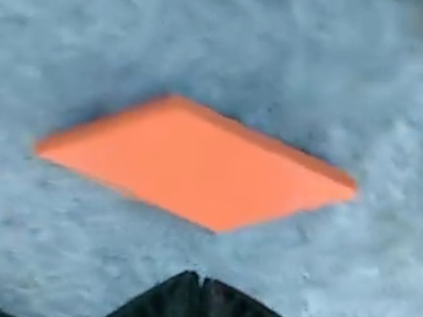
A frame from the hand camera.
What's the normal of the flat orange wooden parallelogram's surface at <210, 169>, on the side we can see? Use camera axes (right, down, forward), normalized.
x=-0.09, y=0.44, z=-0.89

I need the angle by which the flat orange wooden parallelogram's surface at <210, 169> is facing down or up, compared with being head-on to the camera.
27 degrees down.

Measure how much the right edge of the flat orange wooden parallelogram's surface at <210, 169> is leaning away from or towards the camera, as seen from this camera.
6 degrees towards the camera.

